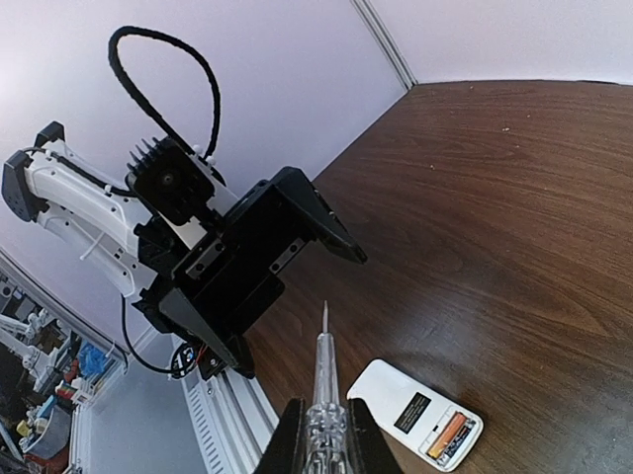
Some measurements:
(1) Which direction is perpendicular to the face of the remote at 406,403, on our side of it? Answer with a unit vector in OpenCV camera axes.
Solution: [-0.55, -0.64, -0.54]
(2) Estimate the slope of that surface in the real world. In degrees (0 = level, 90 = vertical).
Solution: 1 deg
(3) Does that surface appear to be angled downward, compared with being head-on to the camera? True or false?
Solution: false
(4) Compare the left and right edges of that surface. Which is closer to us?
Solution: the right edge
